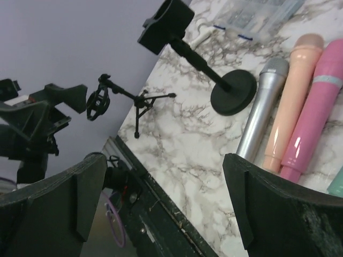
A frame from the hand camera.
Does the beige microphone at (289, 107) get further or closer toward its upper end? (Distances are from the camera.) further
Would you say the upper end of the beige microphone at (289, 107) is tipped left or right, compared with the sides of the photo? right
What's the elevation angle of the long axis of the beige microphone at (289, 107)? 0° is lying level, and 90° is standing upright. 3°
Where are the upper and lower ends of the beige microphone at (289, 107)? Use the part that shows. (311, 34) and (269, 171)
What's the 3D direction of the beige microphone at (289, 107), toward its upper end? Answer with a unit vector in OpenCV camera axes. x=0.34, y=-0.93, z=0.10
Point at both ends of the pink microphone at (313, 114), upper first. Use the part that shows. (340, 38) and (290, 181)
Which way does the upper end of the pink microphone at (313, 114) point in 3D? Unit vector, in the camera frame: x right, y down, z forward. x=0.36, y=-0.93, z=0.05
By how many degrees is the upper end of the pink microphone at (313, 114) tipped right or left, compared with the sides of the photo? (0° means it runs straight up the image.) right by 19°
